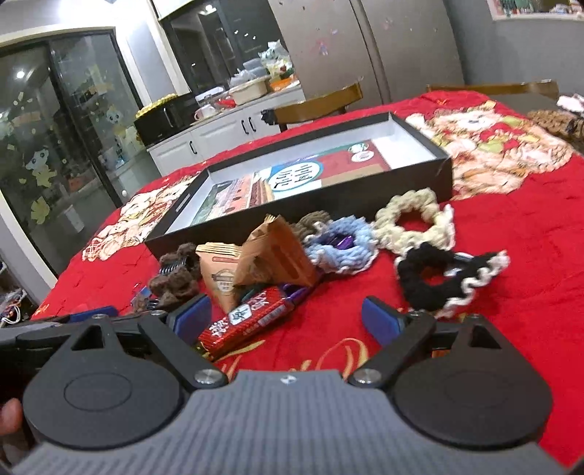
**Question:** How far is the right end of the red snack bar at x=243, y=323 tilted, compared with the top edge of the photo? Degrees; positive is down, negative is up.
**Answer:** -35

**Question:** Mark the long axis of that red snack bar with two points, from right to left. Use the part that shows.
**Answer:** x=285, y=293 and x=200, y=351

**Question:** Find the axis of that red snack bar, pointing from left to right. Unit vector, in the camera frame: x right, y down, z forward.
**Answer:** [0.80, -0.58, 0.12]

